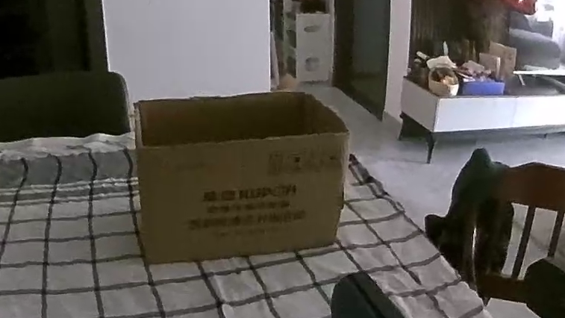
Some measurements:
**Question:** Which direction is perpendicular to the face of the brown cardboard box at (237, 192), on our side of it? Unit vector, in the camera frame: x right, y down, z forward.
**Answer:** [0.27, 0.45, -0.85]

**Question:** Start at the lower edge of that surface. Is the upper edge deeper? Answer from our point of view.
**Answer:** No

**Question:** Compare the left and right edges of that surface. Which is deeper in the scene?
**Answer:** The right edge

